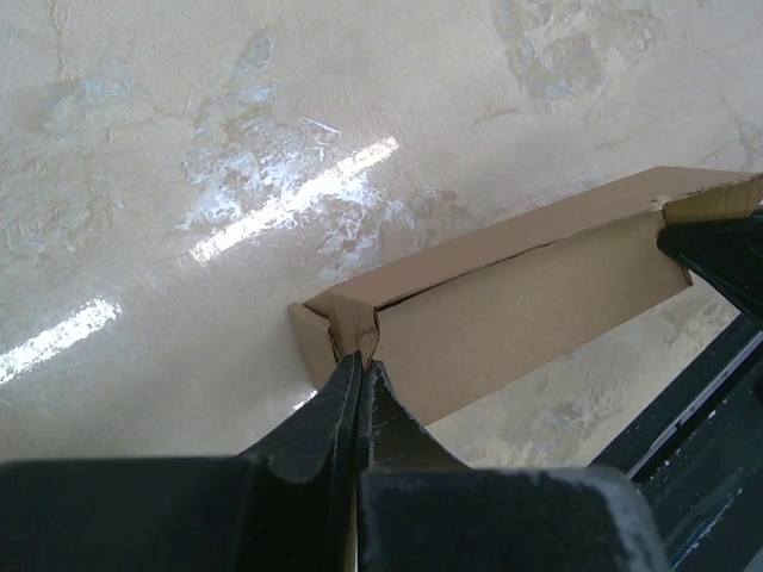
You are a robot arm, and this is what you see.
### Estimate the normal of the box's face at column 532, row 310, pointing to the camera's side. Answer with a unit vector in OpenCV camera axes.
[0.33, -0.05, -0.94]

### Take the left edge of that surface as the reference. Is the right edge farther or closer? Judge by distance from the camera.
Farther.

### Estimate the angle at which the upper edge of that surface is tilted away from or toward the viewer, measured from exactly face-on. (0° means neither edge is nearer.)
Away from the viewer by 1°.

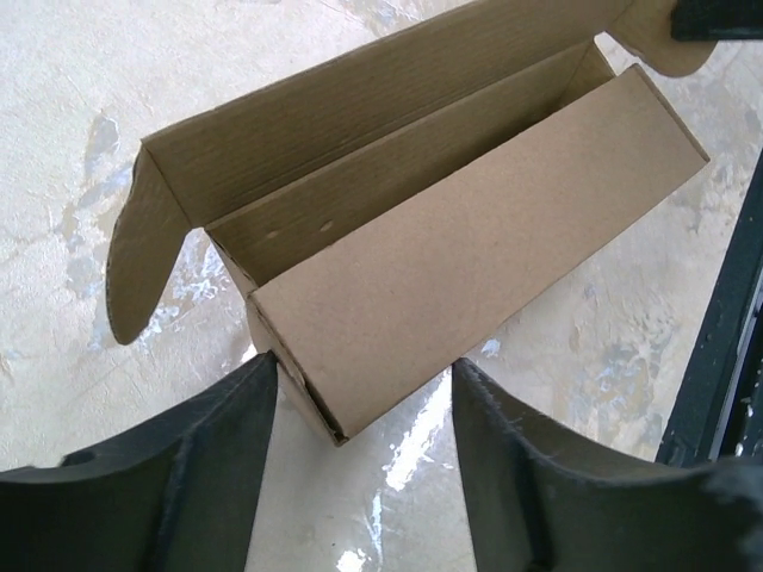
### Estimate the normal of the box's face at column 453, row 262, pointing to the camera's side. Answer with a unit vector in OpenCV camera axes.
[0.22, -0.23, -0.95]

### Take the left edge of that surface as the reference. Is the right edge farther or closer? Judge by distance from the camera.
Farther.

